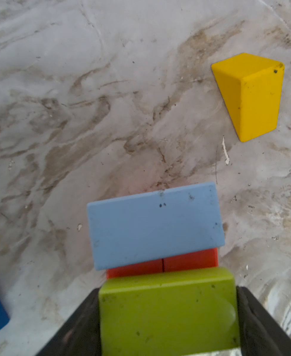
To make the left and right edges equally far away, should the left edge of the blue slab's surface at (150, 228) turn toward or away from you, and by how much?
turn it toward me by 3 deg
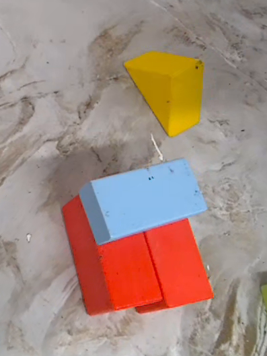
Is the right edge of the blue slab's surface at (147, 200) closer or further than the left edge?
further
